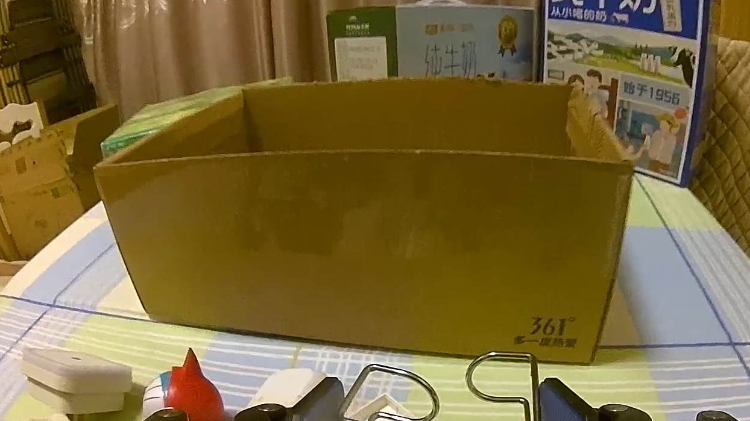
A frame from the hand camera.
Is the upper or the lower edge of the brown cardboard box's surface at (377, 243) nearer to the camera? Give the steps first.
Normal (right, down, forward): (-0.26, 0.45, -0.85)
Result: upper
